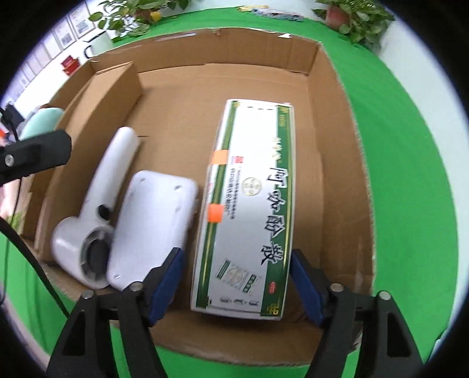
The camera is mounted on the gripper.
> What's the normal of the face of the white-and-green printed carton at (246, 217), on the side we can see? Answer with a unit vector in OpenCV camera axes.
x=-0.02, y=-0.31, z=-0.95
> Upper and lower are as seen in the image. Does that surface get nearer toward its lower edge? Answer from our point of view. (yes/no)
yes
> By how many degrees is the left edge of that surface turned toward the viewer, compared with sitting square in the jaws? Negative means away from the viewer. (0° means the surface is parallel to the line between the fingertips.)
-1
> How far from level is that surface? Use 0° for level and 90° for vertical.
6°
